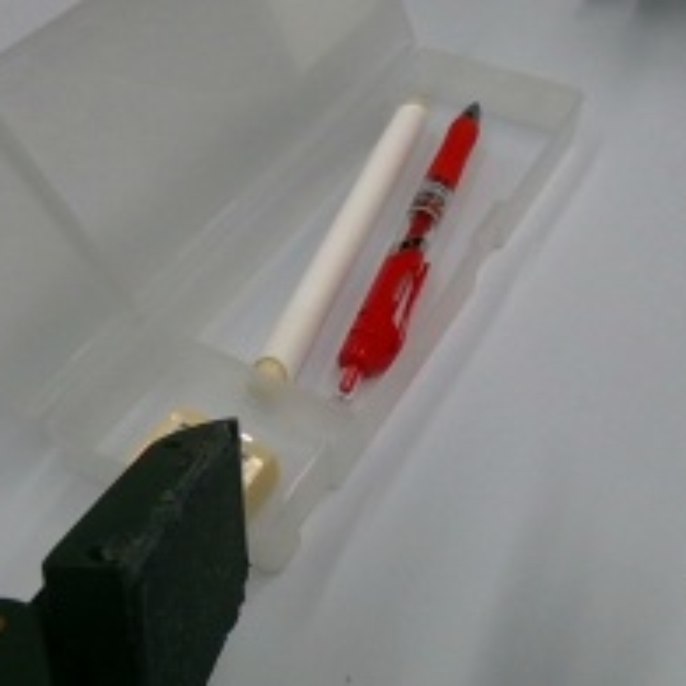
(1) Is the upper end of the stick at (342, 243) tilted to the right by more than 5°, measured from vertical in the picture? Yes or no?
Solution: Yes.
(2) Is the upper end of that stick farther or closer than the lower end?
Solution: Farther.
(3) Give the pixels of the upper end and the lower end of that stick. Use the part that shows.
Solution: (417, 101) and (270, 377)
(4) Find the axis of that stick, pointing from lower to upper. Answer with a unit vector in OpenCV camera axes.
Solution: x=0.36, y=-0.74, z=0.57
